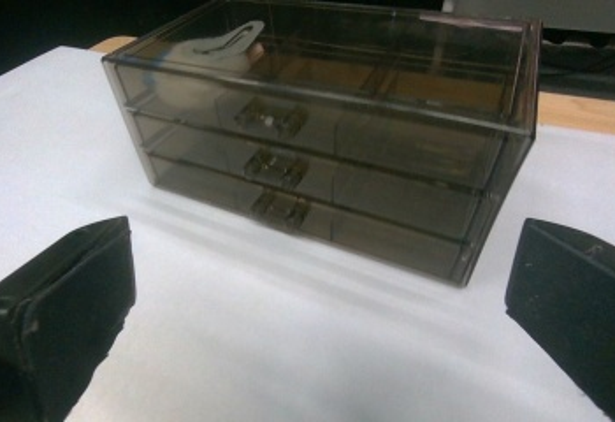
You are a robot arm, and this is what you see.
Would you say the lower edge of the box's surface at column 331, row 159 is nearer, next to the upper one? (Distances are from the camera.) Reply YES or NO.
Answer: NO
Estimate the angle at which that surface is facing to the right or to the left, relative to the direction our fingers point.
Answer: left by 30 degrees
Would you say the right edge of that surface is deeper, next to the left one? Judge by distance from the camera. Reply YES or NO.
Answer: NO
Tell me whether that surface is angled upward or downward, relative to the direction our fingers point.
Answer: down
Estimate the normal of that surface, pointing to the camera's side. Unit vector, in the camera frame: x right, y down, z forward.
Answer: x=-0.41, y=0.62, z=-0.66
